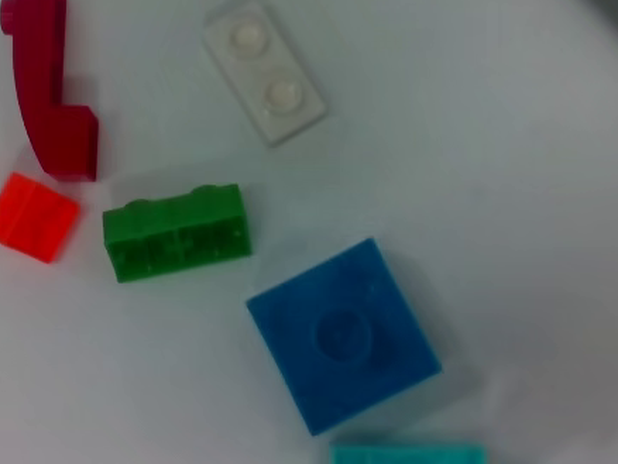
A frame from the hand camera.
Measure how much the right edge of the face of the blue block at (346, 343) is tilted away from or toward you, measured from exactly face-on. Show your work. Normal (right, down, forward): (0.06, -0.13, -0.99)
Result: away from me by 6 degrees
